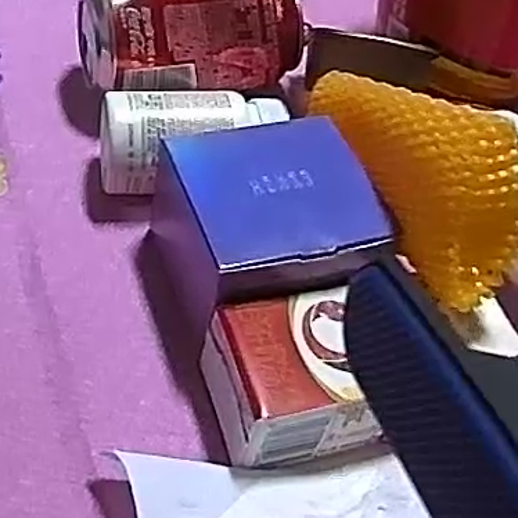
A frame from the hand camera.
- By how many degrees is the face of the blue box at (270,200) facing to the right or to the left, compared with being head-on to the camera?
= 7 degrees to the right.
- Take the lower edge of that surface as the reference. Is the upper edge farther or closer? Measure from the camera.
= Farther.
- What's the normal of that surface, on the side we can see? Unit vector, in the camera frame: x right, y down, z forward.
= x=0.09, y=-0.63, z=-0.77
